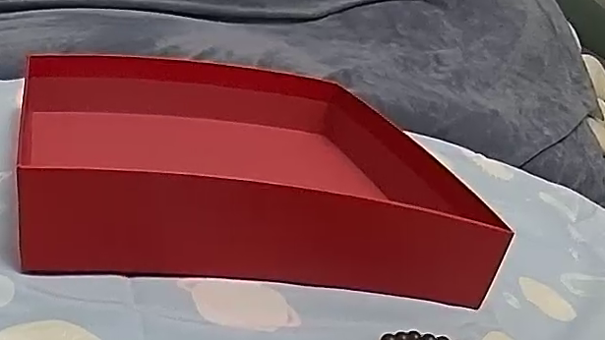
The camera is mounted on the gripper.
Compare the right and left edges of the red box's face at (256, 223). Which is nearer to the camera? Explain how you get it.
Normal (right, down, forward): (0.31, 0.38, -0.87)
Result: left
